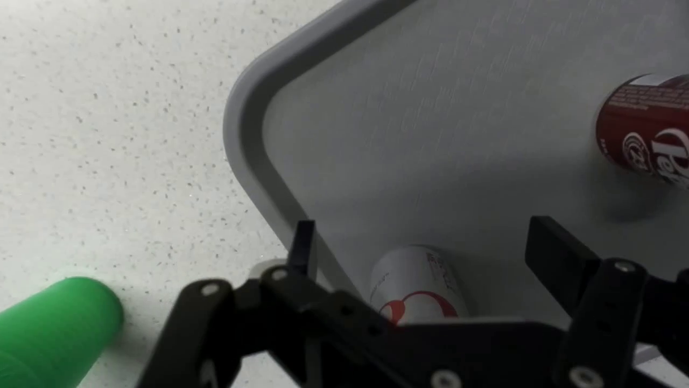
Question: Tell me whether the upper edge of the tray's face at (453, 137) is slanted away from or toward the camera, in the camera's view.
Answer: toward the camera

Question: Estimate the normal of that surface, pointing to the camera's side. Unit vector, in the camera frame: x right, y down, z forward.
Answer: x=-0.05, y=0.31, z=-0.95

